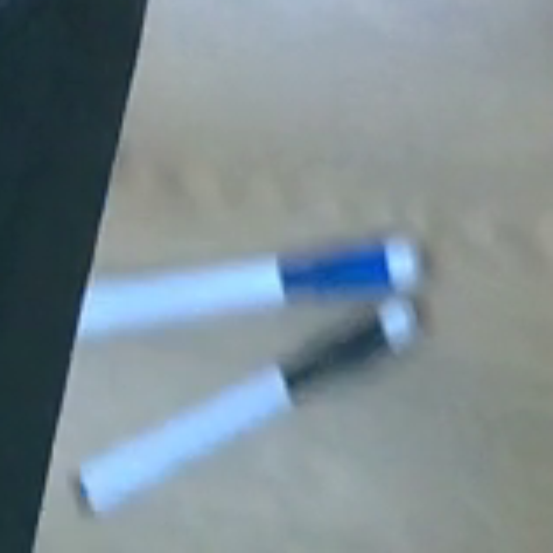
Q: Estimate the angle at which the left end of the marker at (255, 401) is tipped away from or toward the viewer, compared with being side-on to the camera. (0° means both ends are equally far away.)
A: 29 degrees away from the viewer.
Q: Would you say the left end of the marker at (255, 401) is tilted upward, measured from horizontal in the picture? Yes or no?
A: No.
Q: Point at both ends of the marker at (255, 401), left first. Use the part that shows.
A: (81, 495) and (416, 314)
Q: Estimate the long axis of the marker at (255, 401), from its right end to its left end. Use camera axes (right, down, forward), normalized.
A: (-0.80, 0.41, 0.43)
